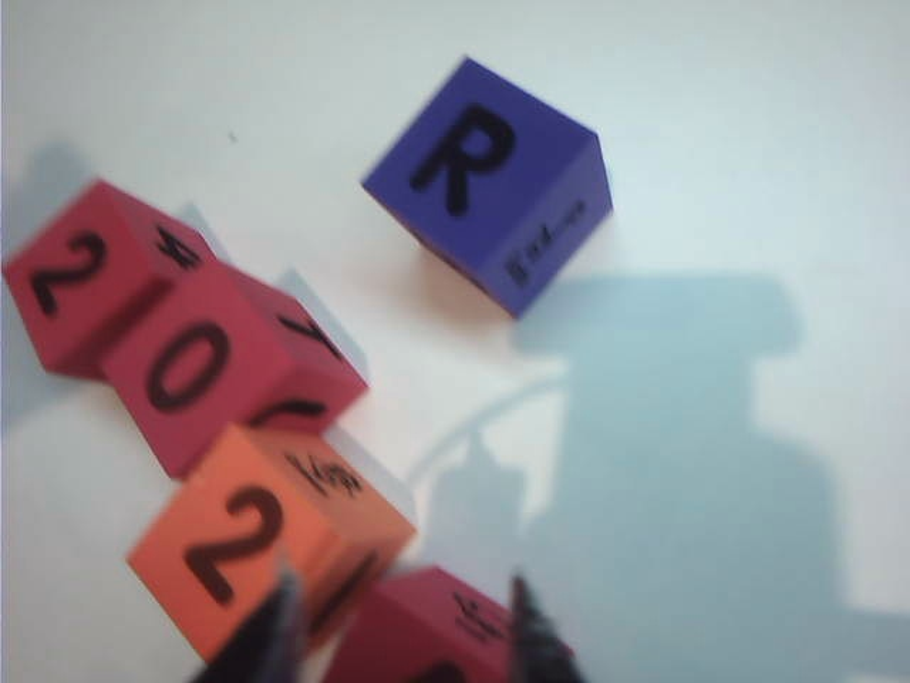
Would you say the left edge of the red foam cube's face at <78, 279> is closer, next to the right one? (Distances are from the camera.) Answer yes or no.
No
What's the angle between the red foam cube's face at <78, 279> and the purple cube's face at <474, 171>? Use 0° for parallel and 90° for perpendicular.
1°
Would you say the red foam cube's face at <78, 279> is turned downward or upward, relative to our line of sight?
Up
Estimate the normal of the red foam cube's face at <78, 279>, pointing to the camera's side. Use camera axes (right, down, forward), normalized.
x=-0.31, y=-0.24, z=-0.92
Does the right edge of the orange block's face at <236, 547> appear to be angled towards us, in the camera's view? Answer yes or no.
Yes
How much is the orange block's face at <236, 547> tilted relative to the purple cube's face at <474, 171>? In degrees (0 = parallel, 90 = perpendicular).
1°
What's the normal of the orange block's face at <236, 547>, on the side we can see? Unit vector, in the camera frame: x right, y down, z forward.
x=-0.31, y=-0.23, z=-0.92
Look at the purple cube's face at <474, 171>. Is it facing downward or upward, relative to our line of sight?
Up
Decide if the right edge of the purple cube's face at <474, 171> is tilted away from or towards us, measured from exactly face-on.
Towards
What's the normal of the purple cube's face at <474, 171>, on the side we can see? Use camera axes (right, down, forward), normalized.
x=-0.33, y=-0.23, z=-0.92
